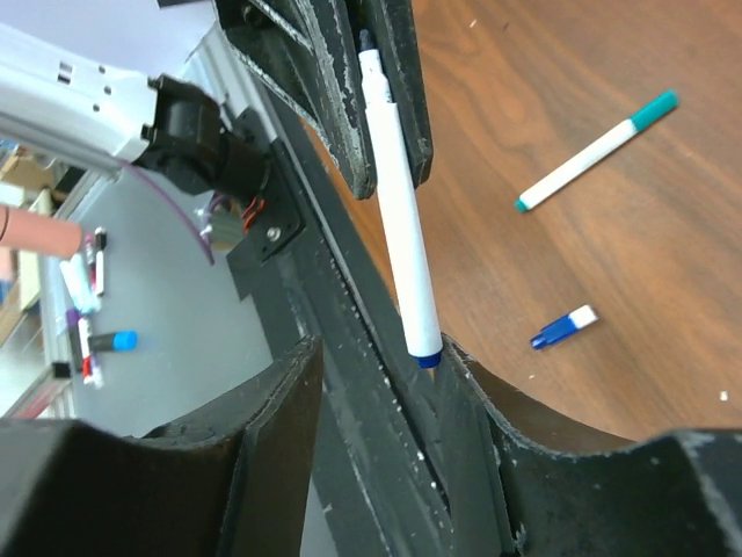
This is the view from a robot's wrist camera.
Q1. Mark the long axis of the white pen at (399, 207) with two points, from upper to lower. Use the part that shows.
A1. (367, 29) and (428, 368)

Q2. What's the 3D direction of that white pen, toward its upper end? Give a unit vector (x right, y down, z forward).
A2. (-0.20, -0.94, -0.27)

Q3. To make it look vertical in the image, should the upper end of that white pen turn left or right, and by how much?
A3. turn it right by 10 degrees

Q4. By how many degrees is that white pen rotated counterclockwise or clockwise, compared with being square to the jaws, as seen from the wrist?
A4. counterclockwise by 13 degrees

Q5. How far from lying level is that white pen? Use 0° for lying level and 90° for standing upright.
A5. 31 degrees

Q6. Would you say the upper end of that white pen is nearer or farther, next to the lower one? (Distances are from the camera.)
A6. nearer

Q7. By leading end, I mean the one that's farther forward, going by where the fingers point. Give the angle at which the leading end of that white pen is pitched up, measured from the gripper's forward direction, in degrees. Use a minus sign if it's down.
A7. 57

